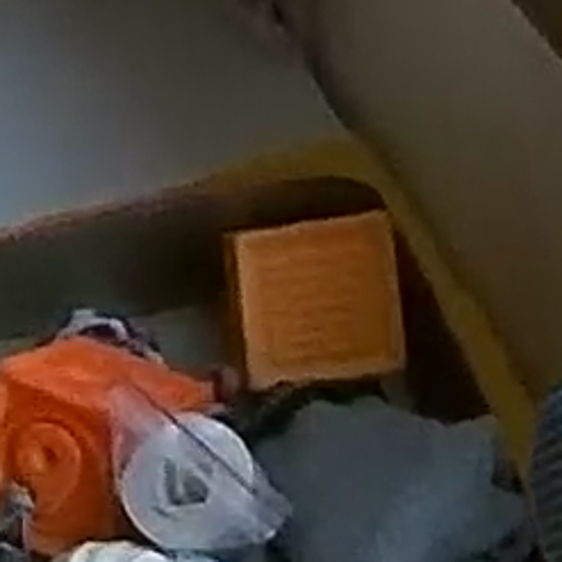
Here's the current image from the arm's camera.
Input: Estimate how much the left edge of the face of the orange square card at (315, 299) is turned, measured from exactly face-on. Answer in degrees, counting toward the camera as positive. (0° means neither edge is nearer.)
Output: 8
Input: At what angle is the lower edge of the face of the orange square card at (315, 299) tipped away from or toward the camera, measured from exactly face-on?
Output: 2° away.
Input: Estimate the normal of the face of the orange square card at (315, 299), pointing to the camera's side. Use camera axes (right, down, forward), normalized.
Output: [0.11, 0.02, -0.99]
